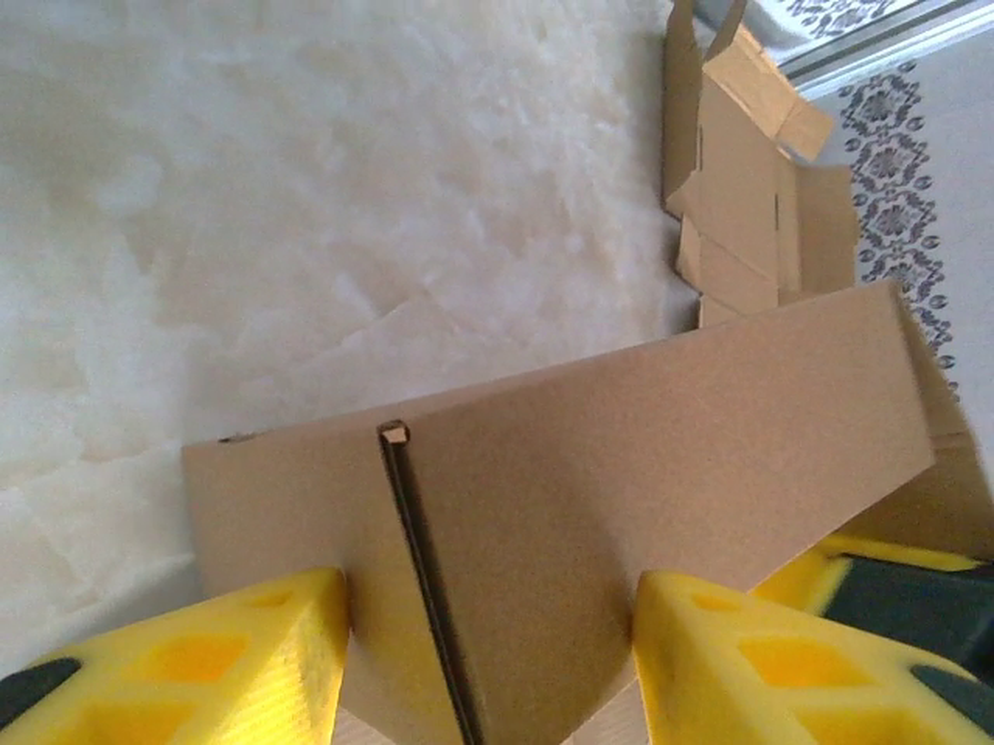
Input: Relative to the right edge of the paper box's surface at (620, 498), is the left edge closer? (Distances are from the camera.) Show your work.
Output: Normal (right, down, forward): (0.60, -0.13, -0.79)
Result: Yes
